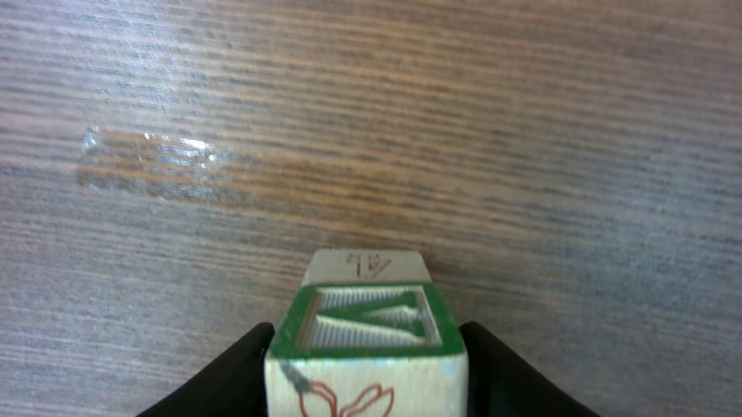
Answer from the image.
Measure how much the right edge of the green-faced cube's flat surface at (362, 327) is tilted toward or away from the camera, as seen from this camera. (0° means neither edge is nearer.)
Toward by 1°

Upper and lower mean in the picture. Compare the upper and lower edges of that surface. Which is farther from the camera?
Upper

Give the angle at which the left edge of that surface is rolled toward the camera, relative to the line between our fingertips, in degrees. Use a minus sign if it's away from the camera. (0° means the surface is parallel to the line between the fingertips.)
-1

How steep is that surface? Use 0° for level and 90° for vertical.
83°

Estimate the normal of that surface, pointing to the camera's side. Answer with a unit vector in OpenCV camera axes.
(0.00, -0.96, -0.29)

